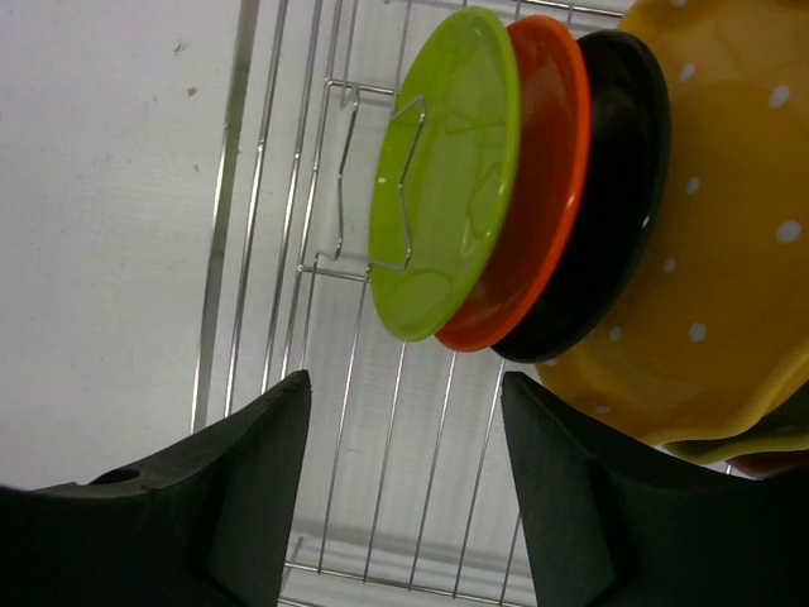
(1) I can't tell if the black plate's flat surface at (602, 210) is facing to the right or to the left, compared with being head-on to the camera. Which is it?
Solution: to the left
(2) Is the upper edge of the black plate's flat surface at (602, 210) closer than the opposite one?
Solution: no
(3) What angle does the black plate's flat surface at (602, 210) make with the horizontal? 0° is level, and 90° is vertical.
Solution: 61°
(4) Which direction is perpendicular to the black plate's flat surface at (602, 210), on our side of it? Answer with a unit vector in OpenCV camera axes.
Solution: (-0.88, -0.12, -0.46)
